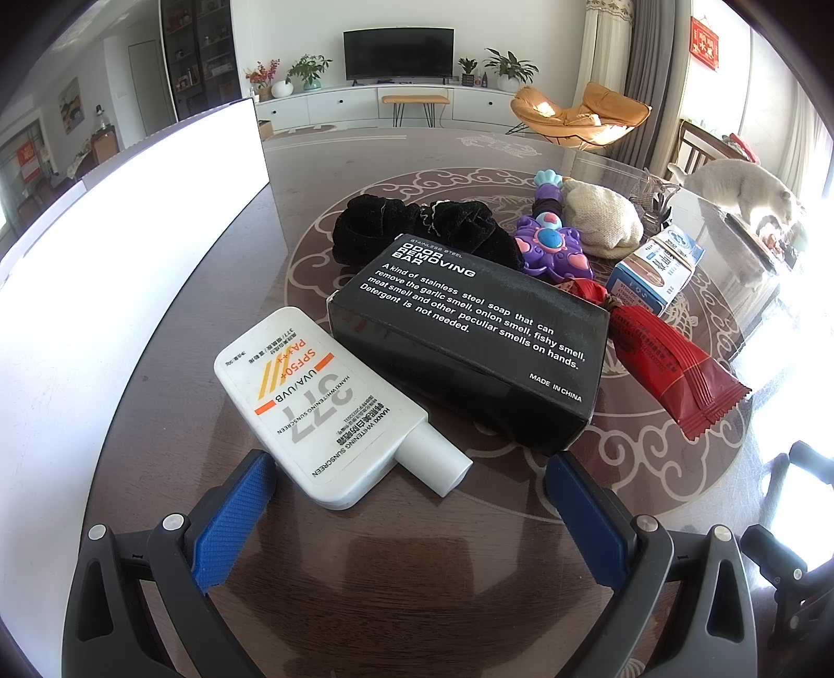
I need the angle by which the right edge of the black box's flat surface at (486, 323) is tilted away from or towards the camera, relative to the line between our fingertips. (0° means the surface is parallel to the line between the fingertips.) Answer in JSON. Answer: {"direction": "towards", "degrees": 2}
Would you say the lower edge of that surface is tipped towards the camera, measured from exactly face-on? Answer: Yep.
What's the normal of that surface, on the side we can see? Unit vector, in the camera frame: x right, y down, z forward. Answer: [0.01, -0.63, -0.77]
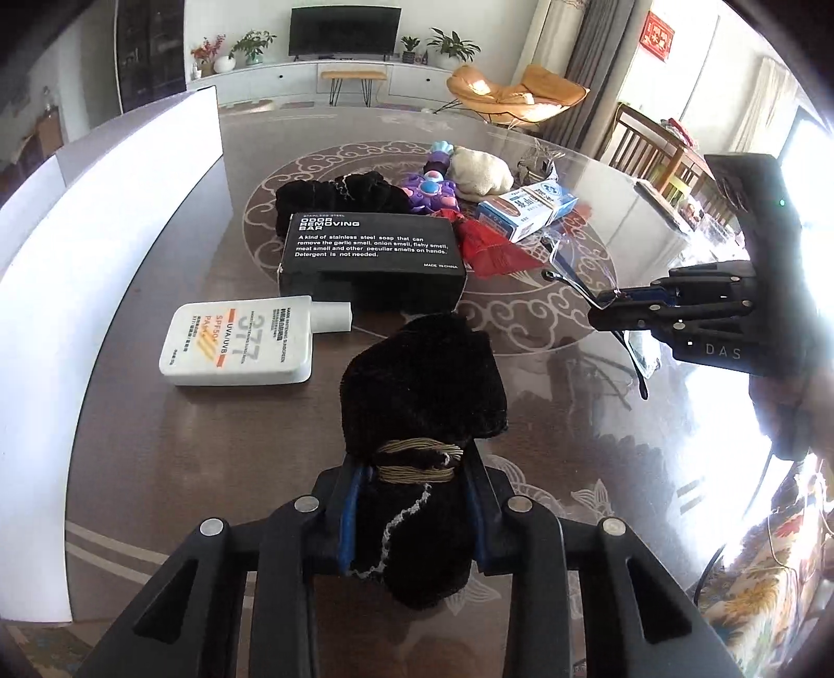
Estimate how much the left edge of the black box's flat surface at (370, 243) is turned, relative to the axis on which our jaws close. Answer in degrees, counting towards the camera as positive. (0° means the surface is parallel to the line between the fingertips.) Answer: 8
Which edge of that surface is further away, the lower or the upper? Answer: Upper.
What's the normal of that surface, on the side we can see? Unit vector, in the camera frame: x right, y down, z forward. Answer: [0.17, -0.55, -0.82]
